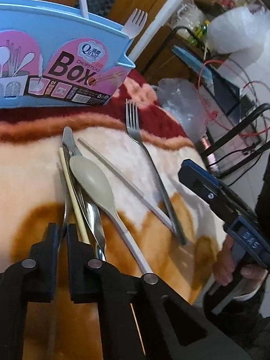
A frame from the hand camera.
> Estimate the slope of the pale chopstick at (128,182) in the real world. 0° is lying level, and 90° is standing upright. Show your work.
Ends: left (78,138); right (174,230)
Axis, right to left (right, down, forward): (-0.70, -0.67, -0.24)
Up: (0.64, -0.42, -0.65)
Result: 1 degree
